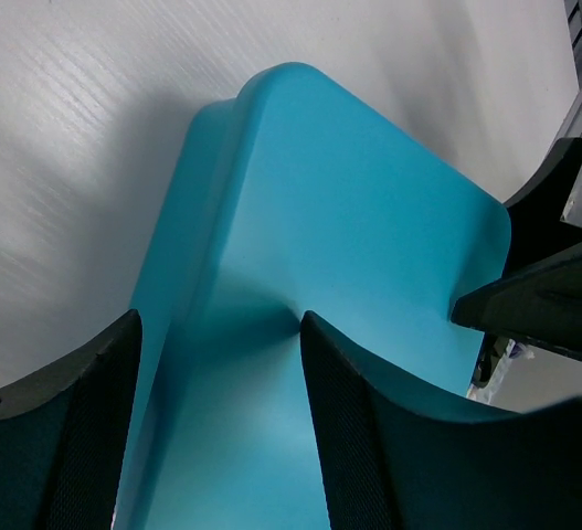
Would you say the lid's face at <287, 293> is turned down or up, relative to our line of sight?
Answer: Down.
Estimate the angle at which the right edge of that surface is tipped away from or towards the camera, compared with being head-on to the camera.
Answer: Away from the camera by 41°.
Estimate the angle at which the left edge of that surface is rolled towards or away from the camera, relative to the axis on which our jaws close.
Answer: Towards the camera by 32°.
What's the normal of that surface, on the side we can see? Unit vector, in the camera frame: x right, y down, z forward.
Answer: [0.65, 0.15, -0.74]
